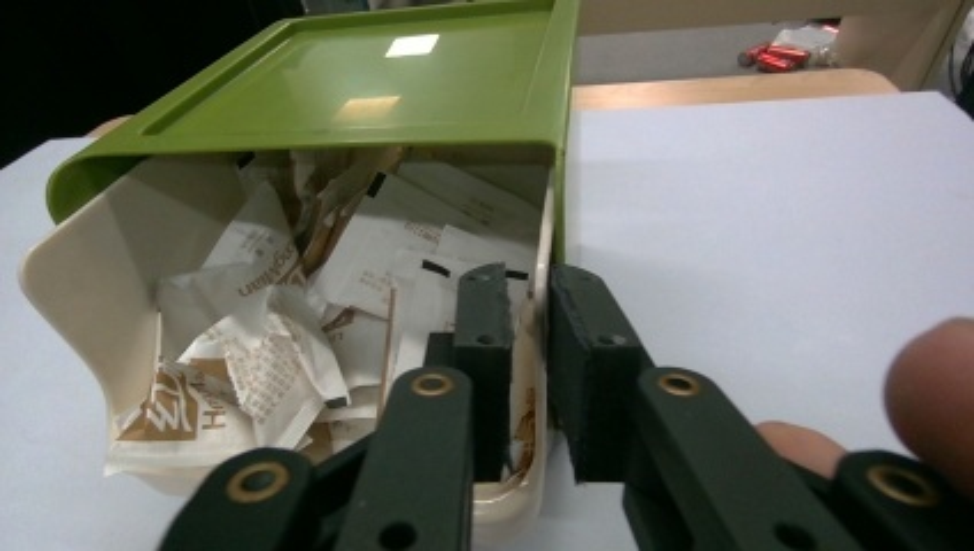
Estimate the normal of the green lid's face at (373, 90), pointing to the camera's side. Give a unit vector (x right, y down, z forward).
[-0.13, -0.75, -0.65]
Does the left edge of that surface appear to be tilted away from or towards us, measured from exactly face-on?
Away from us.
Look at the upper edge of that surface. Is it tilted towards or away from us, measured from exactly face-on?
Away from us.
